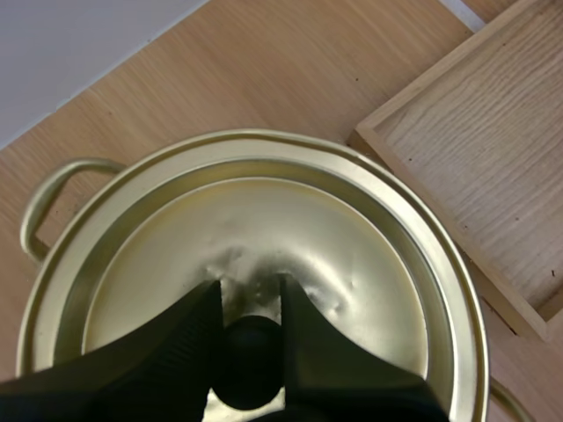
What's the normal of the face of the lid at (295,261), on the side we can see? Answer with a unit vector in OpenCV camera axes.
(-0.01, -0.10, -1.00)

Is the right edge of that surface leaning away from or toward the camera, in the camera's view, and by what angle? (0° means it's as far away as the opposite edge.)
2 degrees away.

